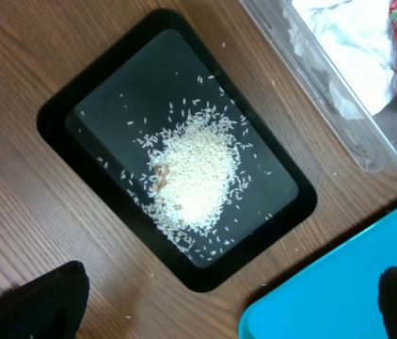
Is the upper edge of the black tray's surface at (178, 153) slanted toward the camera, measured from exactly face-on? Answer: Yes.
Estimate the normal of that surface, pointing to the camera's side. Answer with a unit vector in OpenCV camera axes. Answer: [-0.05, 0.20, -0.98]
